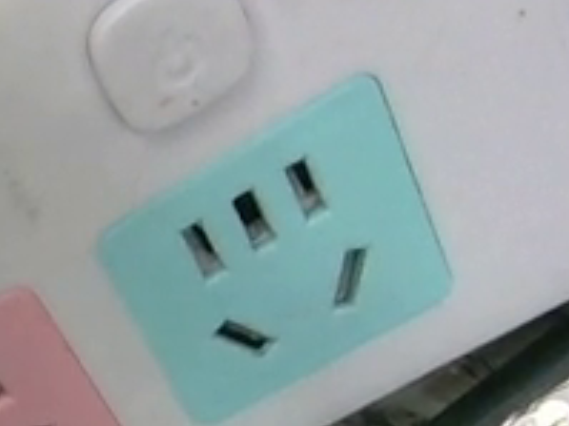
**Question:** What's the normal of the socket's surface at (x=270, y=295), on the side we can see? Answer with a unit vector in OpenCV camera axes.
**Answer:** [0.35, 0.41, -0.84]

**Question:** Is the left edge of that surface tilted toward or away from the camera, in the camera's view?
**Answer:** toward

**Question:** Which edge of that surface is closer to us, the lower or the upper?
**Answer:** upper

